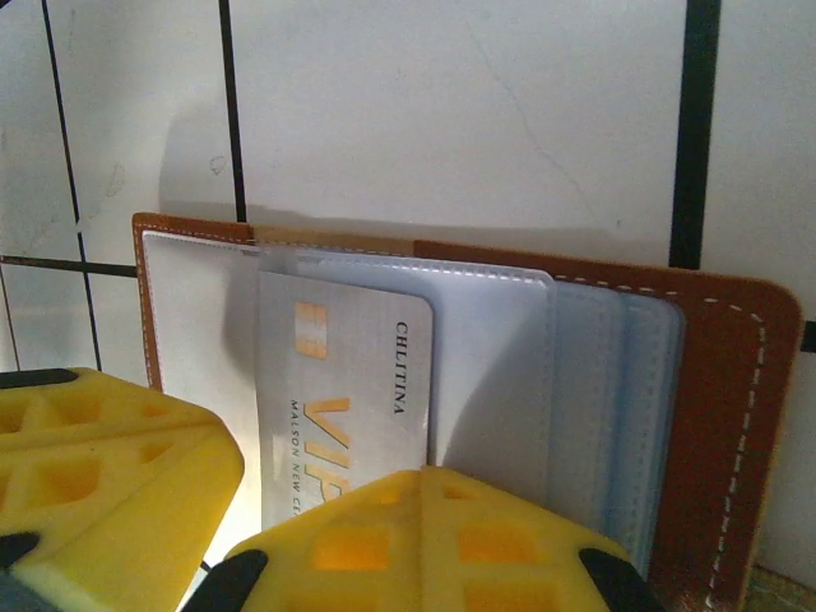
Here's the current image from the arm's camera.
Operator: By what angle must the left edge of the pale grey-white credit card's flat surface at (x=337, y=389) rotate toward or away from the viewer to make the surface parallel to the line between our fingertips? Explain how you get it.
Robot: Normal (right, down, forward): x=-0.59, y=0.14, z=-0.80
Line between the fingertips: x=1.00, y=-0.02, z=-0.01
Result: turn it 35 degrees toward the viewer
